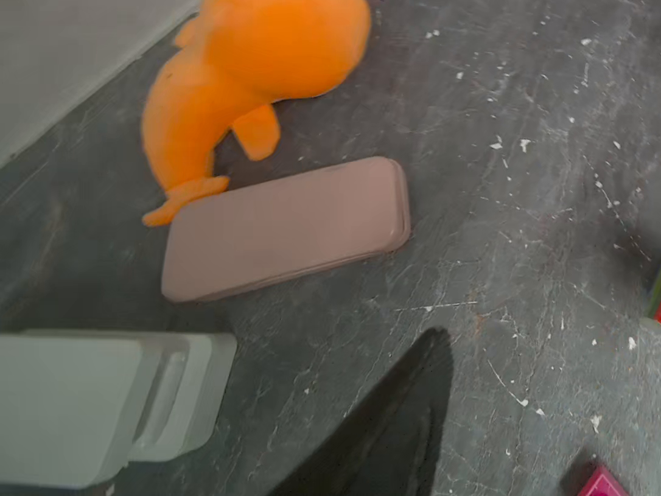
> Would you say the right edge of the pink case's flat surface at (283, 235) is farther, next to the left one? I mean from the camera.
no
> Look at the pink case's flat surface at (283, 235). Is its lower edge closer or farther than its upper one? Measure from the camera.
closer
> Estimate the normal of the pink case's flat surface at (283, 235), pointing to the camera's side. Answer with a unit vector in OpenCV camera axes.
(-0.47, -0.13, -0.87)
